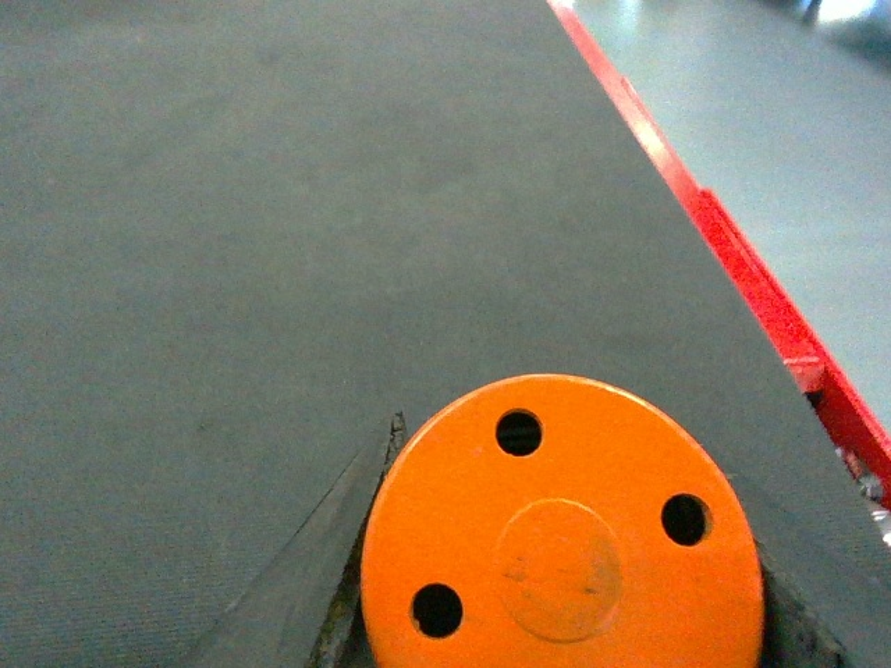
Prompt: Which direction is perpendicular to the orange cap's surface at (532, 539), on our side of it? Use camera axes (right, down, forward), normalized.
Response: (-0.04, -0.29, -0.96)

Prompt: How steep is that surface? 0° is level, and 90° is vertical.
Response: 27 degrees

